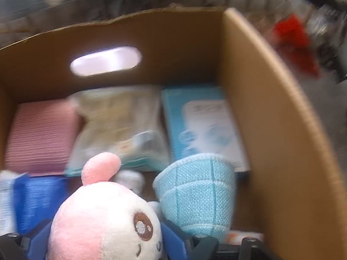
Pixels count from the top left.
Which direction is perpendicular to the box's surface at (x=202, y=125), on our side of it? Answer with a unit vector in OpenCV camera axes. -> x=0.05, y=-0.61, z=-0.79
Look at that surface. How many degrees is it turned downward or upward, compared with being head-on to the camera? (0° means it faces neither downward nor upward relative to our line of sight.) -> Up by 39°
